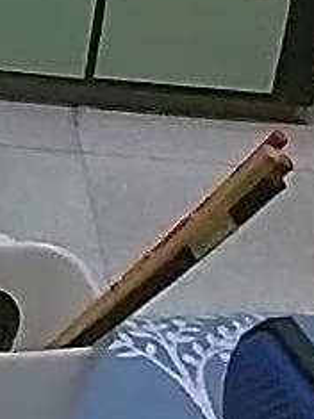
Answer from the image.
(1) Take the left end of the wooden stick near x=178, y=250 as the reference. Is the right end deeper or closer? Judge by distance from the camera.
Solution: Closer
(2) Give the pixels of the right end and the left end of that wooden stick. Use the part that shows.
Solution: x=294, y=145 and x=59, y=351
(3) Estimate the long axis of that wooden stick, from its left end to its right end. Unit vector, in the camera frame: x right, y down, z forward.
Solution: x=0.64, y=-0.58, z=-0.50
